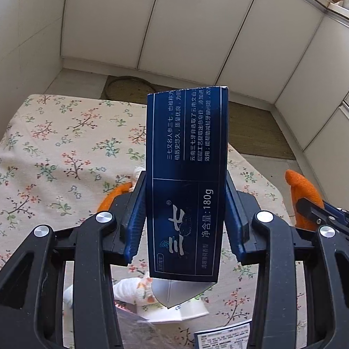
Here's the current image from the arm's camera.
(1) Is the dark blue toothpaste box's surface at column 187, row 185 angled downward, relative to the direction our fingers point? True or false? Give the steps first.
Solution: Normal (right, down, forward): [-0.21, 0.15, -0.97]
Fingers: [0.04, -0.48, 0.88]
Result: False
